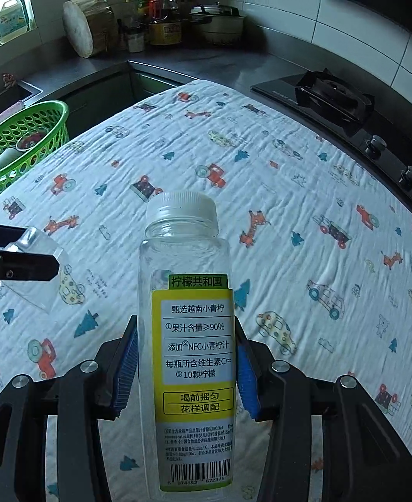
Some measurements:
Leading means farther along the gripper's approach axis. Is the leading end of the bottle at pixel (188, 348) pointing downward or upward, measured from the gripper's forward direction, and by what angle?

56 deg up

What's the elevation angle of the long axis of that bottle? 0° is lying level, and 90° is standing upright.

7 deg

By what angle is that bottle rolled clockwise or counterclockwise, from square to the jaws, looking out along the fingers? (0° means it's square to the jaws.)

2 deg CCW

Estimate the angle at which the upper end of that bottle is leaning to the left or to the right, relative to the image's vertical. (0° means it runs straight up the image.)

1 deg left

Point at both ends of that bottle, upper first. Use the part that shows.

(183, 191) and (191, 501)

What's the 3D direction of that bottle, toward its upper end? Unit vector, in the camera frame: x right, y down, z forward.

x=-0.06, y=-0.93, z=0.36

